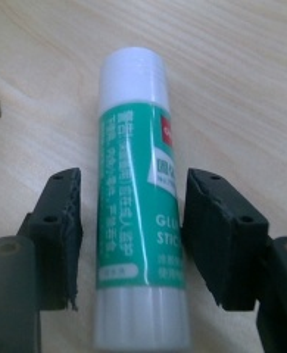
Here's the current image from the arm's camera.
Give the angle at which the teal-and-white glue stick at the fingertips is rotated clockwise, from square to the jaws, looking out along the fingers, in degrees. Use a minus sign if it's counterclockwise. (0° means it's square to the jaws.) 0
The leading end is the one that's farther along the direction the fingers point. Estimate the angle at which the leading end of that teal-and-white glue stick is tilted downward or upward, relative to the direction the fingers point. Up by 46°
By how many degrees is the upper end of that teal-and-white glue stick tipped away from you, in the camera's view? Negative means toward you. 27
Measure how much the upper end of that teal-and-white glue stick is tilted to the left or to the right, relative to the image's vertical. Left by 3°
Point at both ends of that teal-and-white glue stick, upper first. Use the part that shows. (132,48) and (147,351)
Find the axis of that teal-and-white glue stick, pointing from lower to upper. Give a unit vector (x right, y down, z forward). [-0.05, -0.90, 0.43]
